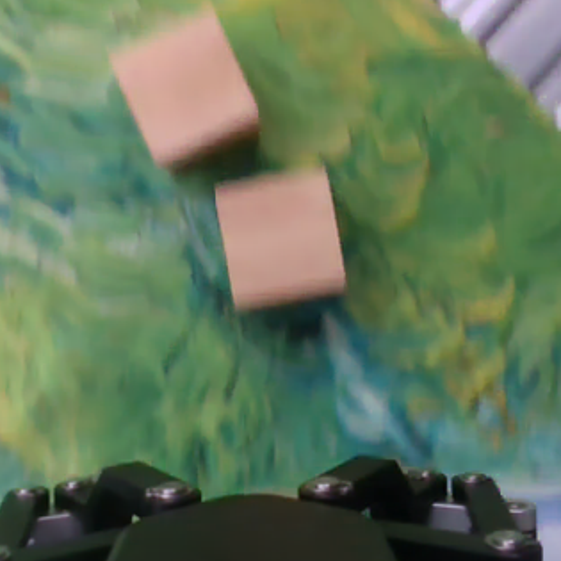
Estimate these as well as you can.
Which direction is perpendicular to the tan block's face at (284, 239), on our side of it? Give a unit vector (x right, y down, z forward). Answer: x=0.03, y=0.05, z=-1.00
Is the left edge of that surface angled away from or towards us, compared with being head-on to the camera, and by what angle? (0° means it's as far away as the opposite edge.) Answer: 2 degrees towards
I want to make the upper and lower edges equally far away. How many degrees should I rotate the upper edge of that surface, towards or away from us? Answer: 0 degrees
